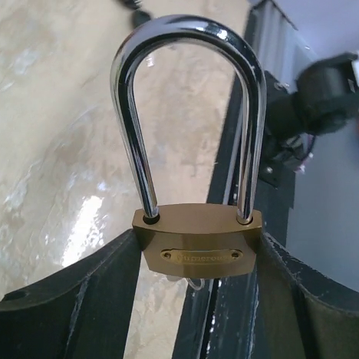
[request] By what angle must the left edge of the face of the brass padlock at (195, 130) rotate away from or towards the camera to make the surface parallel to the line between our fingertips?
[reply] Turn it 41° away from the camera
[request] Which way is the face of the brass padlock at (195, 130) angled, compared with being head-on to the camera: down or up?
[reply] Up
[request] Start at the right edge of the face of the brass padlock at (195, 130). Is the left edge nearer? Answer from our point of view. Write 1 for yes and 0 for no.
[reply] 1
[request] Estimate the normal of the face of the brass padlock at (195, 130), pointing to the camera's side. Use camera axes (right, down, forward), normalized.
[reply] [0.58, -0.24, -0.78]
